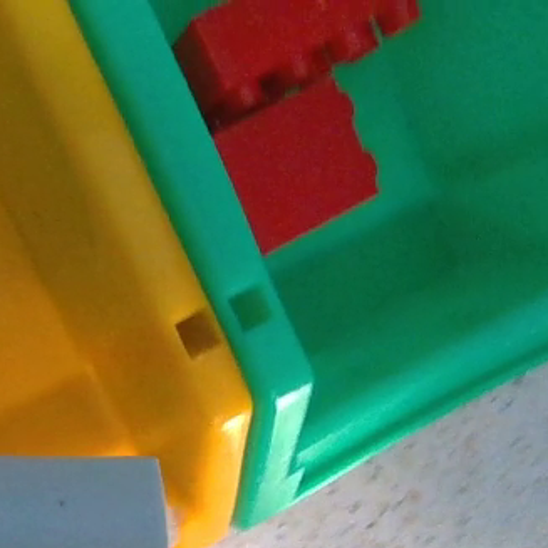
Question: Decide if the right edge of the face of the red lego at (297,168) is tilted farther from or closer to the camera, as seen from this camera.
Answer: Farther.

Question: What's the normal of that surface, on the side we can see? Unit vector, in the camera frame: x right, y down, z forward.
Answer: x=0.48, y=-0.10, z=-0.87

